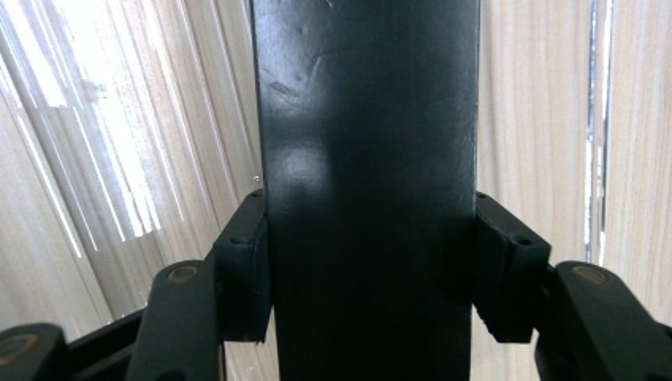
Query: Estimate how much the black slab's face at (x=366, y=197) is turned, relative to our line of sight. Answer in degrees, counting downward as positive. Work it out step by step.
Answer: Normal (right, down, forward): x=0.01, y=0.15, z=-0.99
Result: 10
